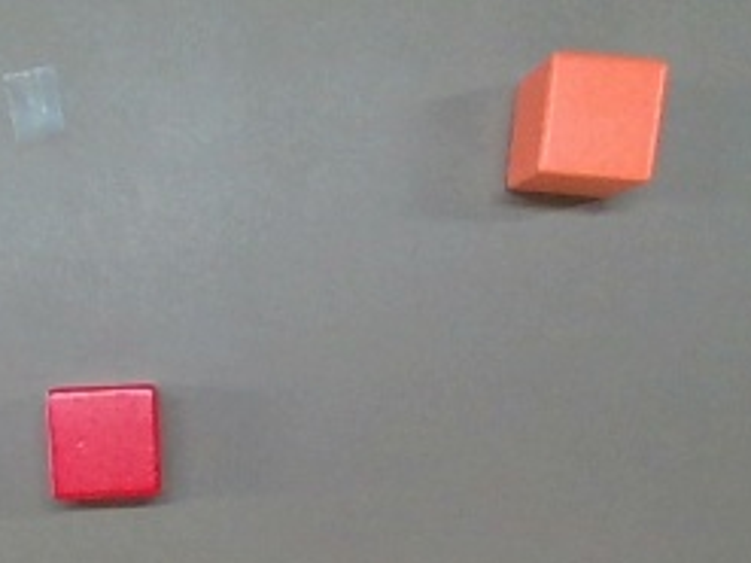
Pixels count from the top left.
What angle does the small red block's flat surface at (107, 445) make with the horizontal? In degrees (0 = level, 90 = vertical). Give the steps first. Normal (right, down, forward): [0.19, -0.09, -0.98]
Up: [0.19, -0.06, -0.98]
Result: 1 degree
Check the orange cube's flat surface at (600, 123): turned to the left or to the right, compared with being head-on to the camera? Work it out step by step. Normal (right, down, forward): [0.20, -0.01, -0.98]
Result: Right
